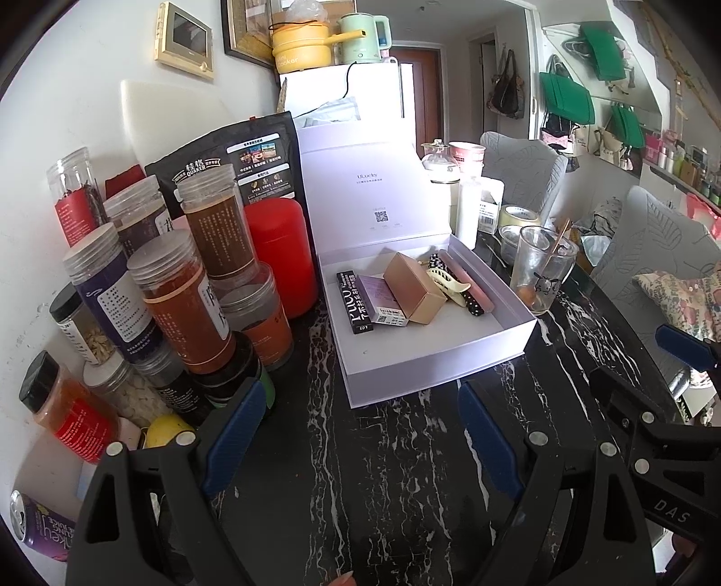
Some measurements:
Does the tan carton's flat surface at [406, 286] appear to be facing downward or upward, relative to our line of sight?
up
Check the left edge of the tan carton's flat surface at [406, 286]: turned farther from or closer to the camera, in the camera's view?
farther
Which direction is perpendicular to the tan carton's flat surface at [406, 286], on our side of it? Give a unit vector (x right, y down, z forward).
[-0.83, -0.25, -0.50]
